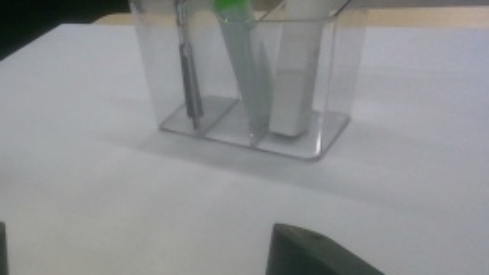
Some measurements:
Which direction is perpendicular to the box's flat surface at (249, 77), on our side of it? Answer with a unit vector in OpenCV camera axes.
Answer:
[-0.44, 0.54, -0.72]
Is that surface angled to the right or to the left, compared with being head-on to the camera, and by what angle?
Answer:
29 degrees to the left
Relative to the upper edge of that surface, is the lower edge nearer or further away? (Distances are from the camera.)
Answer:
further away
